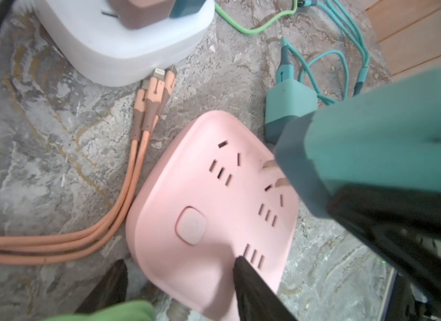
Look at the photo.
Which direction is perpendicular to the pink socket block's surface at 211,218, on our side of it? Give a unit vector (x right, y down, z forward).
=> [0.59, -0.15, -0.79]
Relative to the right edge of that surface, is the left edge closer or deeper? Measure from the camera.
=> Closer.
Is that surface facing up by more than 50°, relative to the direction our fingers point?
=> No.
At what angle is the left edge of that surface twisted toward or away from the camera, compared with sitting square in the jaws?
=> Toward the camera by 23°.
